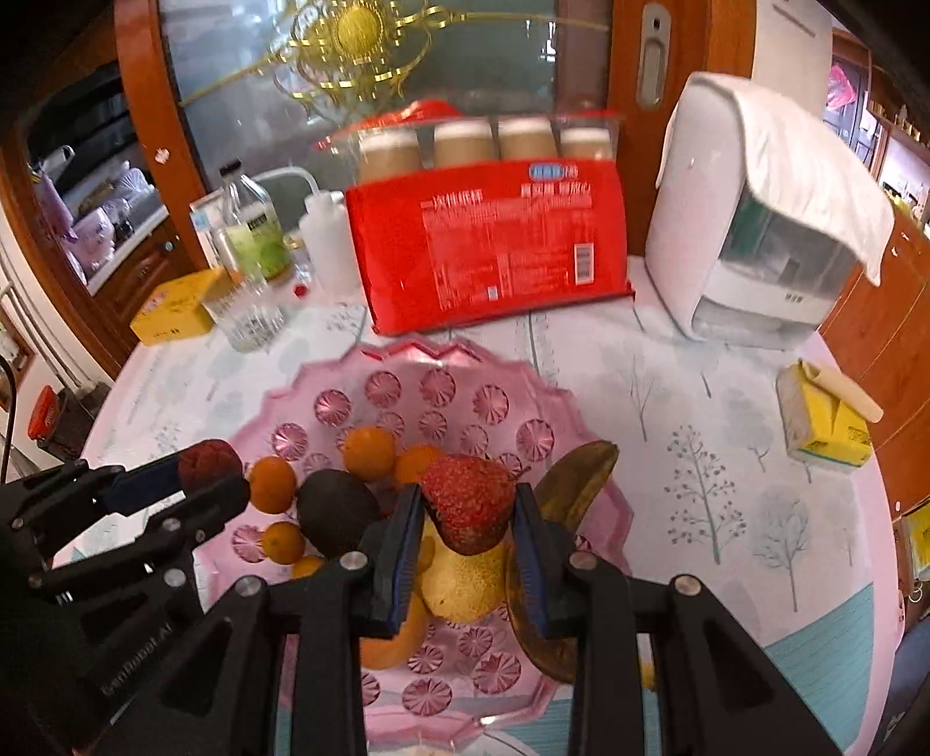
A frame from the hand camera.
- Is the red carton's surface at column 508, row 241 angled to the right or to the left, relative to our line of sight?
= right
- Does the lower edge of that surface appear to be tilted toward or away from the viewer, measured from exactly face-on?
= away
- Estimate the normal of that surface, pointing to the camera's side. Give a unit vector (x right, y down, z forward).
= x=0.21, y=0.49, z=-0.84
